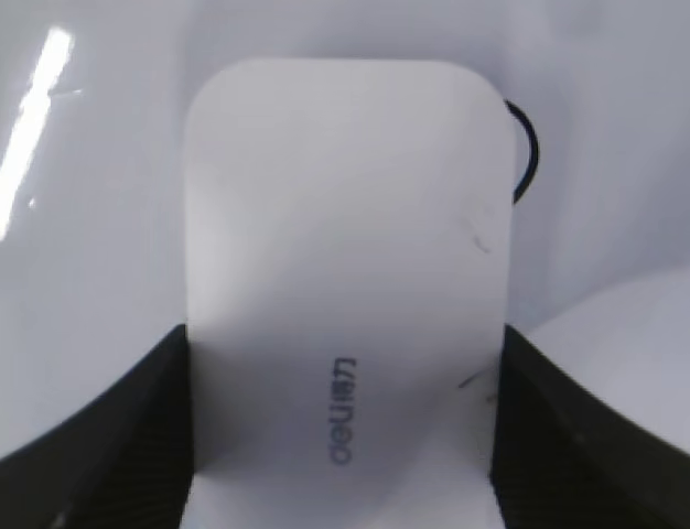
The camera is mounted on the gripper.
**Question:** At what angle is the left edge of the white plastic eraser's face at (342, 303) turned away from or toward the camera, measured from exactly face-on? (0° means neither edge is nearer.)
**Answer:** 0 degrees

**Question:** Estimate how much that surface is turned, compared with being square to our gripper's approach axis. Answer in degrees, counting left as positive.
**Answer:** 2

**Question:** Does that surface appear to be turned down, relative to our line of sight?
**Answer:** yes

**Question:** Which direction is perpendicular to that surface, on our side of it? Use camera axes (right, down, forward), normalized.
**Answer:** (0.00, 0.19, -0.98)

